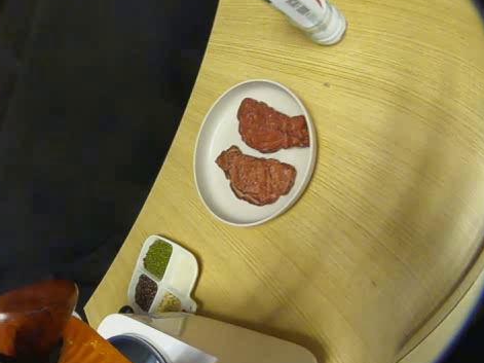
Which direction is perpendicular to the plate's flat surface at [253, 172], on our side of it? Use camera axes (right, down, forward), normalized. (-0.63, -0.11, -0.77)
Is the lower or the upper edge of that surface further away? Upper
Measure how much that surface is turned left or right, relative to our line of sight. Left by 37 degrees
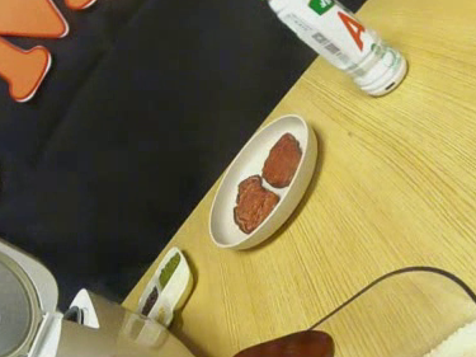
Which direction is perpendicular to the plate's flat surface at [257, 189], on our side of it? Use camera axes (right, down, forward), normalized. (-0.80, -0.48, -0.35)
